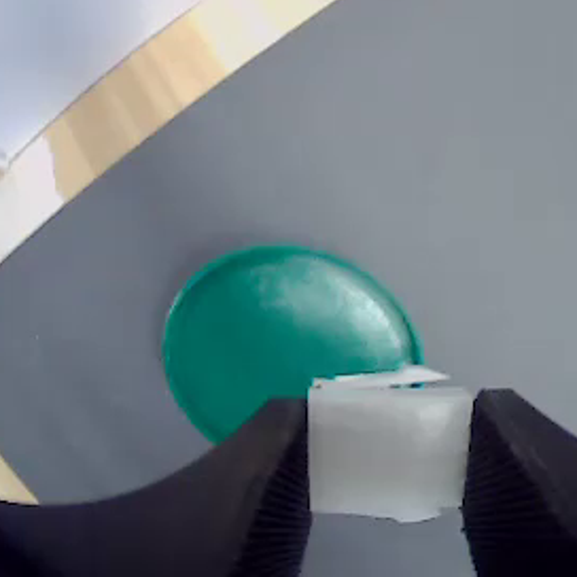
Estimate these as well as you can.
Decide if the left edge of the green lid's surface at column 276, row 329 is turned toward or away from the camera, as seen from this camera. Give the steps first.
Normal (right, down, forward): x=-0.15, y=0.04, z=-0.99
Result: Away
